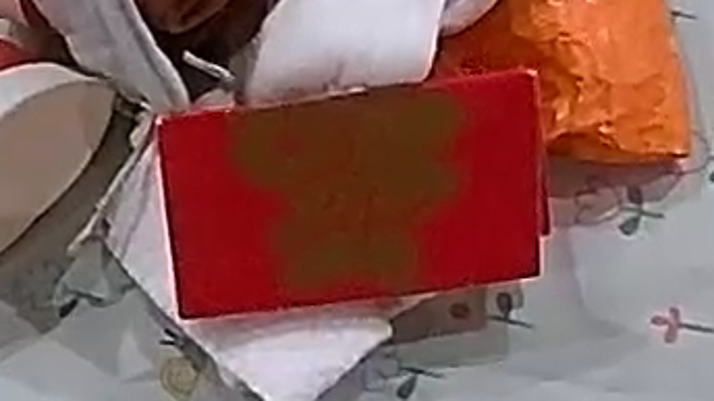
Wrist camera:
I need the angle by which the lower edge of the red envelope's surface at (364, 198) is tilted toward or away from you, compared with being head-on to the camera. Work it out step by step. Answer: Normal (right, down, forward): (0.03, 0.36, -0.93)
Result: Away by 21°.
